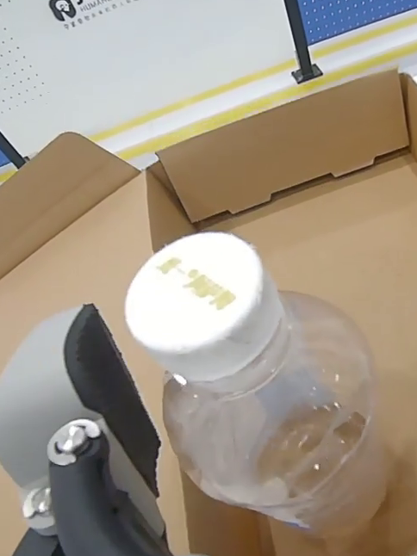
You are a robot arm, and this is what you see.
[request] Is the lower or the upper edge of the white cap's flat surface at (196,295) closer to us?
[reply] lower
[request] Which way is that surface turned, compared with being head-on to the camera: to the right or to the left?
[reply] left
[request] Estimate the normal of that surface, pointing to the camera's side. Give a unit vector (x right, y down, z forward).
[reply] (-0.37, -0.55, -0.75)
